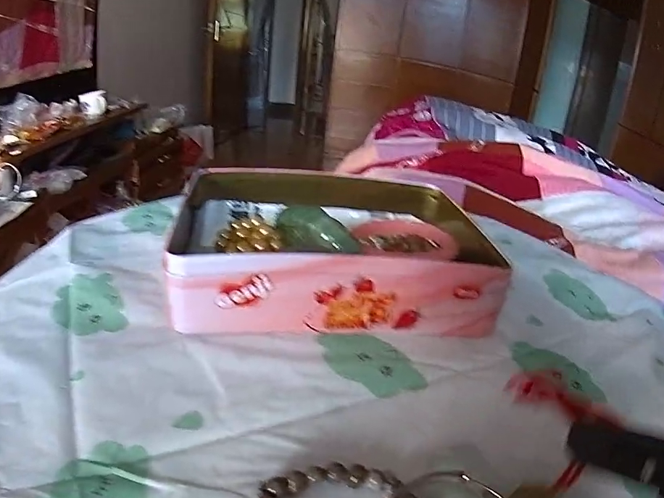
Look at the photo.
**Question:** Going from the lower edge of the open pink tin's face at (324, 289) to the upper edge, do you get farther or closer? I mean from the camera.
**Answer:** closer

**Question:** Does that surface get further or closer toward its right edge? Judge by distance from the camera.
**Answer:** further

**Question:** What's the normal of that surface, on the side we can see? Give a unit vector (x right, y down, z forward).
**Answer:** (0.15, 0.41, -0.90)

